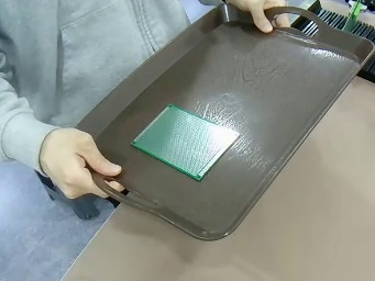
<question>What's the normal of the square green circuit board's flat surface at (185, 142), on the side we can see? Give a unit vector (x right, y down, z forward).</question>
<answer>(-0.23, -0.64, -0.73)</answer>
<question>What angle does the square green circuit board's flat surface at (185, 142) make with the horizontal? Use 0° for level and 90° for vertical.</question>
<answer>4 deg</answer>
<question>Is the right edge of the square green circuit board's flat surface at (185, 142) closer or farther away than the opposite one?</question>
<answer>closer</answer>
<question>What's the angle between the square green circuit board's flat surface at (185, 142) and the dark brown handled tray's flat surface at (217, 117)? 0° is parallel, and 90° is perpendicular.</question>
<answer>1 deg</answer>
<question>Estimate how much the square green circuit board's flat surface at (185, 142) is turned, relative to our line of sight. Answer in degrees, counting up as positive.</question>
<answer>41</answer>
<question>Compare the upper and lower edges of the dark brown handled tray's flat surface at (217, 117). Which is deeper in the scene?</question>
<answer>upper</answer>
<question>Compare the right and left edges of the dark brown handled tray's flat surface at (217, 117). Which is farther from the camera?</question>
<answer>left</answer>
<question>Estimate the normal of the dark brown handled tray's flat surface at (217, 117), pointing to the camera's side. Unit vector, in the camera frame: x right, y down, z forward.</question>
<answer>(-0.25, -0.64, -0.73)</answer>
